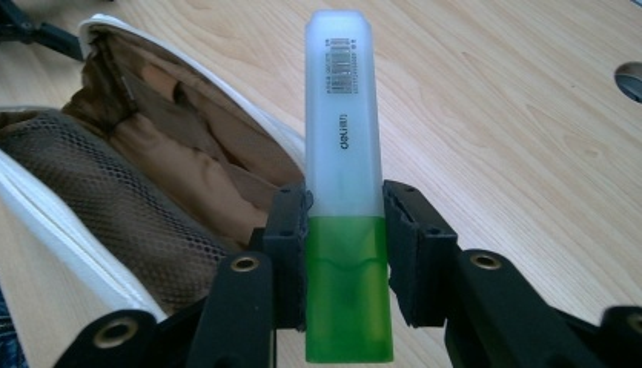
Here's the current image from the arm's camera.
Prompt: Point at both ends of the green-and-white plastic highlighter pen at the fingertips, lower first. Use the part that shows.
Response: (350, 363) and (340, 9)

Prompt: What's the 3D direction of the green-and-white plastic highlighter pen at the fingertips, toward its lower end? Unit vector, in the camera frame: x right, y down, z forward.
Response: [0.01, 0.95, -0.31]

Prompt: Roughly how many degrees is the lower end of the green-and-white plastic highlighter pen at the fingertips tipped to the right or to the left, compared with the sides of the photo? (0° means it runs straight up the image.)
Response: Right by 2°.

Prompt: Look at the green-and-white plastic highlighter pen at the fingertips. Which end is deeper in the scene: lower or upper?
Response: Upper.

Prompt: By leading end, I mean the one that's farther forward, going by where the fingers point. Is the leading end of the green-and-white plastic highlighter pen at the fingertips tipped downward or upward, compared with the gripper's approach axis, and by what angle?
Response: Up by 54°.

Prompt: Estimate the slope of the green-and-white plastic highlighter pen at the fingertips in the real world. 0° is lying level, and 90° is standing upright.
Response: 6°.

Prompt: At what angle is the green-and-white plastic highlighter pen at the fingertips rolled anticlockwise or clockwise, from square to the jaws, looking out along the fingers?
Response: 0°.

